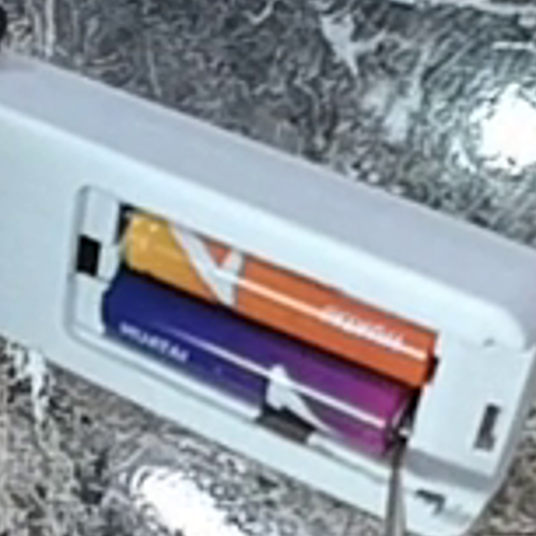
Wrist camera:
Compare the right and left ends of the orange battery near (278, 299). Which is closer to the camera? right
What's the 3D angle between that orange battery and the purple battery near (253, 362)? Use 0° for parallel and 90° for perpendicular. 1°
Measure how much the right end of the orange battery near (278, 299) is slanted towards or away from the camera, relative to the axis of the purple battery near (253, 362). 1° towards
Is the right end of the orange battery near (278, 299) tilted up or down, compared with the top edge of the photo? down
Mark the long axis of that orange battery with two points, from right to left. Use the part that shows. (432, 363) and (125, 234)
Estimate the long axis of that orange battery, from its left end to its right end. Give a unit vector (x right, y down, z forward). x=0.87, y=0.36, z=-0.33
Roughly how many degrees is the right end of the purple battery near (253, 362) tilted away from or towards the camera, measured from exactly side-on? 18° towards
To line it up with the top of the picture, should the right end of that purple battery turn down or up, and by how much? turn it 23° up
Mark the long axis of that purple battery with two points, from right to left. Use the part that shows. (403, 426) and (103, 298)
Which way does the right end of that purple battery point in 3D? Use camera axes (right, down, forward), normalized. x=0.88, y=0.35, z=-0.32
